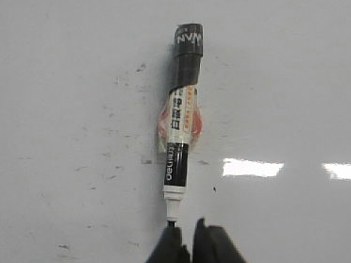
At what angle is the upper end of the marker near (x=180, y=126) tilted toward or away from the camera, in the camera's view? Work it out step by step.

Ends: upper (x=190, y=23); lower (x=170, y=225)
Axis, lower to upper (right, down, forward): [0.10, -0.99, 0.03]
Result: away from the camera by 3°

